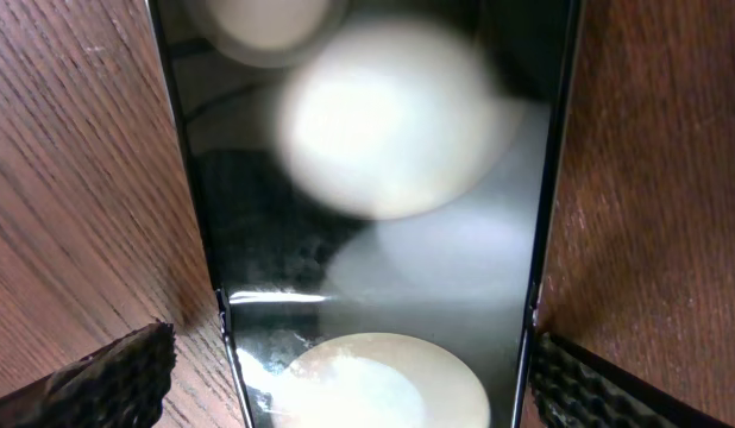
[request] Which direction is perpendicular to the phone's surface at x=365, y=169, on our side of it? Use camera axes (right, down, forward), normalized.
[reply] x=-0.03, y=0.39, z=-0.92
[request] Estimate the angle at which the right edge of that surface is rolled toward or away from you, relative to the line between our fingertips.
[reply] toward by 3 deg
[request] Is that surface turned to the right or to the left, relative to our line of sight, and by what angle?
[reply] left by 2 deg
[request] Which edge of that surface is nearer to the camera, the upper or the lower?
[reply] upper
